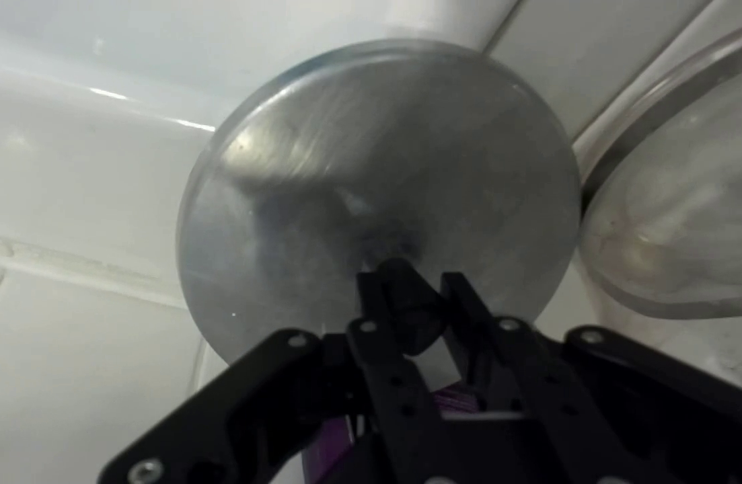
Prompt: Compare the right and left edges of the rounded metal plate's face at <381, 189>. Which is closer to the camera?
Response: Left

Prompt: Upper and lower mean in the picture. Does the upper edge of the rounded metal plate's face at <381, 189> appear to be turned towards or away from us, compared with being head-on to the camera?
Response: Towards

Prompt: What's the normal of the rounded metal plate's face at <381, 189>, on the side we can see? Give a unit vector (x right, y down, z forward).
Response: x=0.14, y=0.46, z=-0.88

